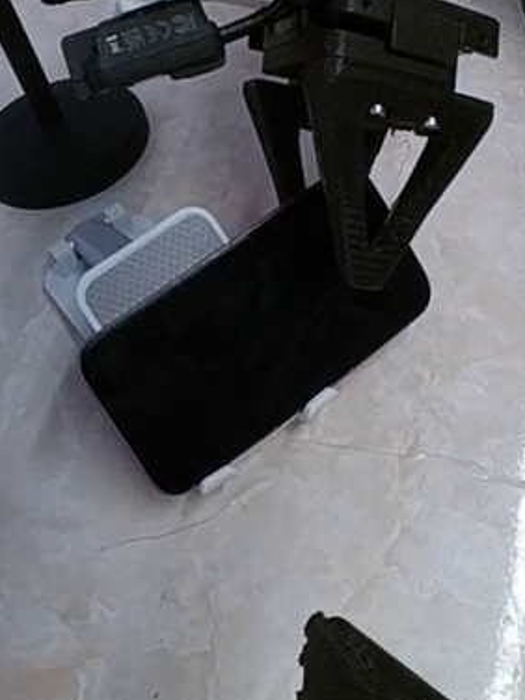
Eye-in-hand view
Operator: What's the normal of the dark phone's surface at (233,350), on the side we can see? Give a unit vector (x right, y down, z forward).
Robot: [0.35, 0.18, -0.92]
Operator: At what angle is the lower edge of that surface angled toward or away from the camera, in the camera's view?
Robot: away from the camera by 11°
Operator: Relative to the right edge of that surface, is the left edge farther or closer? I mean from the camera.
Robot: closer
